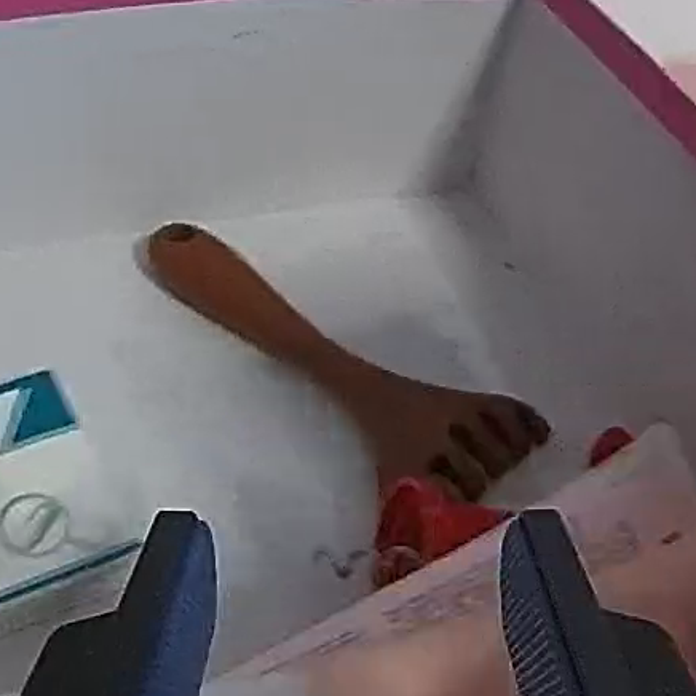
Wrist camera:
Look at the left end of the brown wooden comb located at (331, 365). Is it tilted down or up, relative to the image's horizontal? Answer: up
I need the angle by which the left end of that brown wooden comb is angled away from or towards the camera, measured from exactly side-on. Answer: away from the camera by 23 deg
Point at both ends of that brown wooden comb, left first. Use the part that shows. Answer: (149, 237) and (514, 491)
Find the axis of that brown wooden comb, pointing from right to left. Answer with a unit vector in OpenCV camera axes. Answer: [-0.77, -0.52, 0.37]
